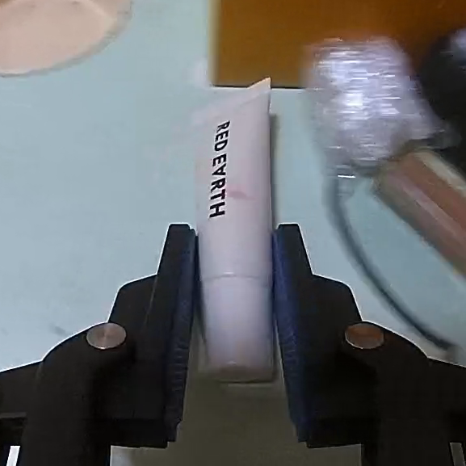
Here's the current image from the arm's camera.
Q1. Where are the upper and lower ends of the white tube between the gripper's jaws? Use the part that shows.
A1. (226, 80) and (239, 381)

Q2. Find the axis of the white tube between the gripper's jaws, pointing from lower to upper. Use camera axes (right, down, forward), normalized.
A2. (-0.04, -0.85, 0.52)

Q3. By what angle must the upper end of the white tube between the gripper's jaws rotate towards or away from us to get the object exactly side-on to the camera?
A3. Turn it 35 degrees towards us.

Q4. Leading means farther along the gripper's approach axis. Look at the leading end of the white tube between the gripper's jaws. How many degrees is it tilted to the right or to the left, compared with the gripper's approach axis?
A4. 2 degrees to the left.

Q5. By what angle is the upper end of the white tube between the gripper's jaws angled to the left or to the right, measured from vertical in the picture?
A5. 3 degrees to the left.

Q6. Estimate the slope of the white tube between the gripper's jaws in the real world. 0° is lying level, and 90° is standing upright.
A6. 3 degrees.

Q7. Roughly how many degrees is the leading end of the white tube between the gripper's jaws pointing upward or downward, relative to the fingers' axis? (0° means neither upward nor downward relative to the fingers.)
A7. 29 degrees upward.

